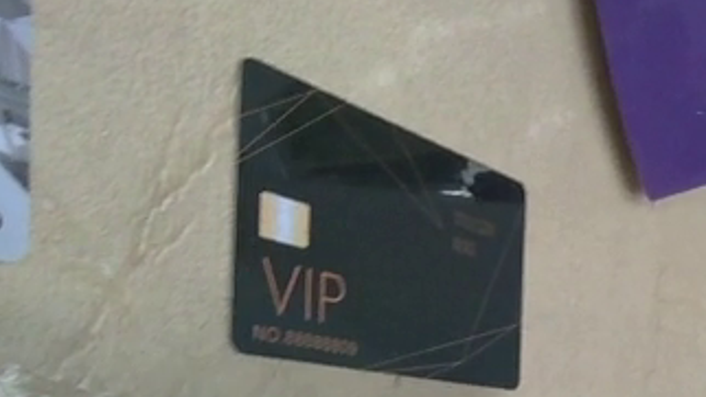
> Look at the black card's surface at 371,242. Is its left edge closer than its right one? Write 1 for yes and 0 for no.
1
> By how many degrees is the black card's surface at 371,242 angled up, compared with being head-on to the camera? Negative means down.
10
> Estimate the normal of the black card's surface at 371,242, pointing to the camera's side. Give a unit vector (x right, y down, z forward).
x=0.67, y=-0.16, z=-0.72
